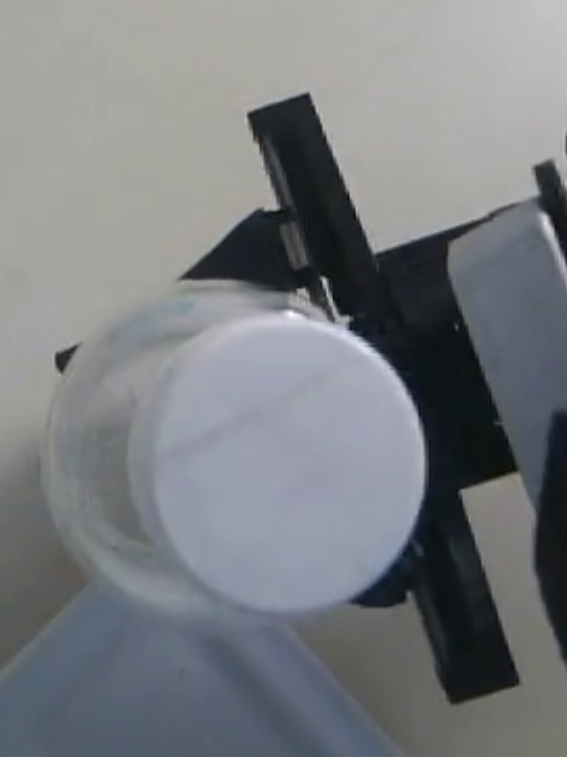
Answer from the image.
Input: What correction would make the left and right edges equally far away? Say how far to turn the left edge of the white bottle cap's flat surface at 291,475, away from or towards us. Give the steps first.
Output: Normal (right, down, forward): x=0.13, y=-0.06, z=-0.99
Result: Turn it 8° away from us.
